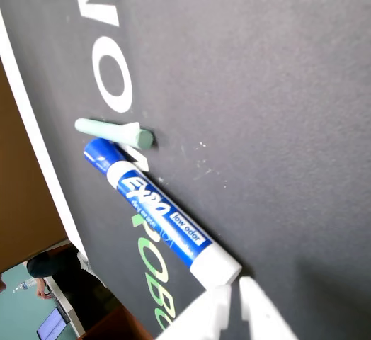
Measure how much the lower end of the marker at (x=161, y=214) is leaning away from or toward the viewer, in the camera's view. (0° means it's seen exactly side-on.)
Toward the viewer by 32°.
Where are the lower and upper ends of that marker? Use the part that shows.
(x=229, y=285) and (x=90, y=140)
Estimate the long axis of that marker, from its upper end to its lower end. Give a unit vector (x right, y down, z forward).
(0.64, 0.57, -0.52)
